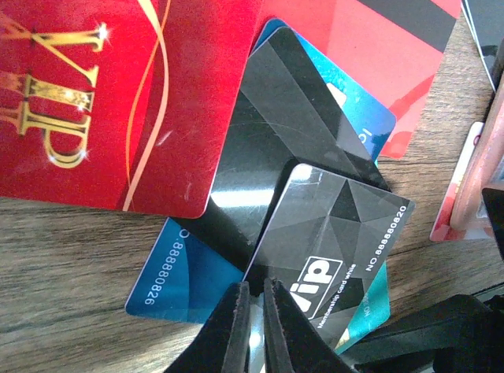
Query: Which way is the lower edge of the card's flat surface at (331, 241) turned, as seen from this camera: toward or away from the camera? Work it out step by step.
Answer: Normal (right, down, forward): [0.33, 0.36, -0.87]
Result: away
